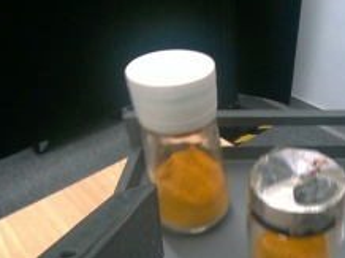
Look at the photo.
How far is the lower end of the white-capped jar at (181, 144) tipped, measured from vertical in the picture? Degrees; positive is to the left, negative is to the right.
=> -11
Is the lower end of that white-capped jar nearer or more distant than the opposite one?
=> more distant
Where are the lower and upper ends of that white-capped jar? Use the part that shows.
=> (199, 232) and (163, 50)
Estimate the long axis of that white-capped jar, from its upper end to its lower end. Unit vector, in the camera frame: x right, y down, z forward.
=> x=0.16, y=0.85, z=0.50
